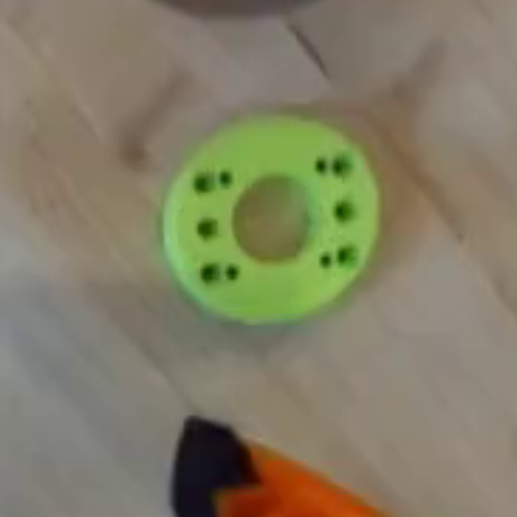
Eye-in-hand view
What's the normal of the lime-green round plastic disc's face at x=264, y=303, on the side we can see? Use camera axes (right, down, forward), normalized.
[0.28, -0.04, -0.96]
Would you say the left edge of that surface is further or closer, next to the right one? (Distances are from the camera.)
Closer.
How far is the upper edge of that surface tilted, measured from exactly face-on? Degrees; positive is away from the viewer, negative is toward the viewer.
0
